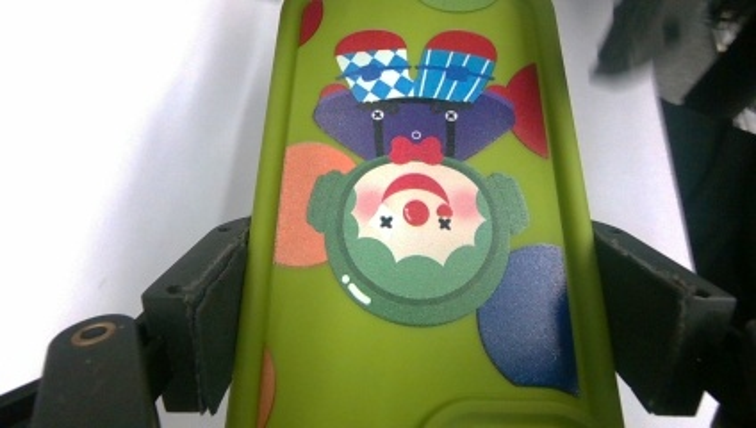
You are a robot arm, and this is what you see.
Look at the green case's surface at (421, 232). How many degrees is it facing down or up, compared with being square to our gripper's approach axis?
up by 37°

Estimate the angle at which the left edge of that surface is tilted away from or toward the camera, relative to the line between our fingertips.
away from the camera by 1°

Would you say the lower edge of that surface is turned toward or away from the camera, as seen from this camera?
toward the camera

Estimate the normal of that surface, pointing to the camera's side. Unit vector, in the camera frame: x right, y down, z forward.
x=-0.01, y=-0.32, z=-0.95

